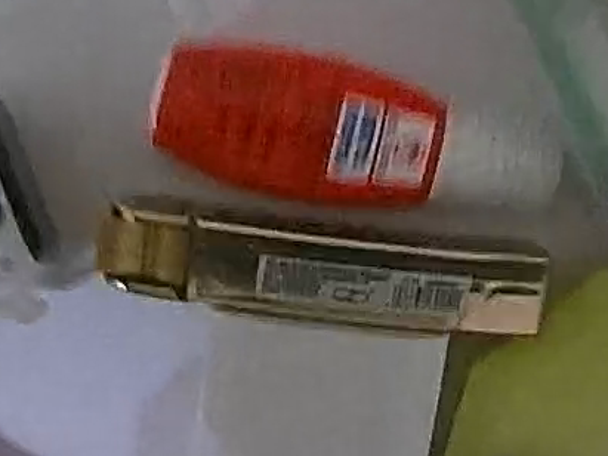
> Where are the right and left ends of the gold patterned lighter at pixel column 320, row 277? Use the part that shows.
column 546, row 299 and column 96, row 237
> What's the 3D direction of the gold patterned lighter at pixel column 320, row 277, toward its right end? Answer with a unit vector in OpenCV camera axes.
[0.99, 0.15, -0.04]
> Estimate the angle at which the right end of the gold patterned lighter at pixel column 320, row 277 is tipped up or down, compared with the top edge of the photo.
8° down
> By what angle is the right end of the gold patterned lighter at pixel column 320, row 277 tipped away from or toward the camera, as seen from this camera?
1° toward
